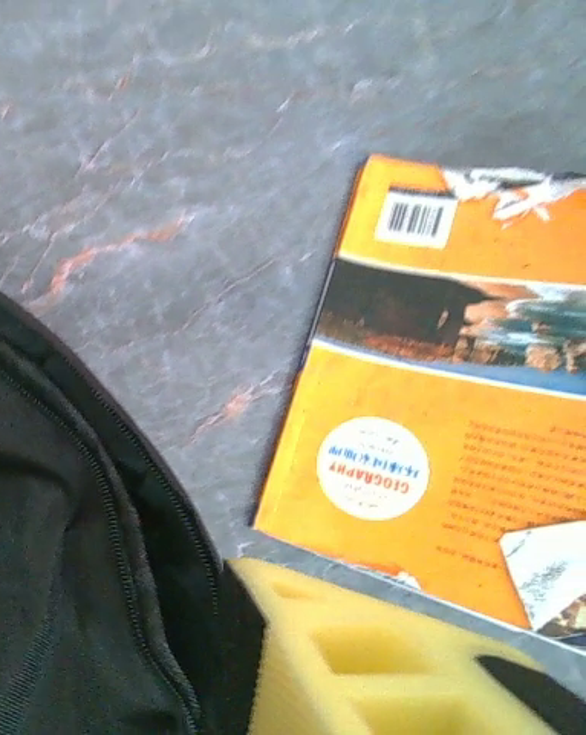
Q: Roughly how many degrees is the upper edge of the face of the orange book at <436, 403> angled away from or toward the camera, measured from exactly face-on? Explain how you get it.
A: Normal (right, down, forward): (-0.13, -0.27, -0.95)
Result: away from the camera by 13 deg
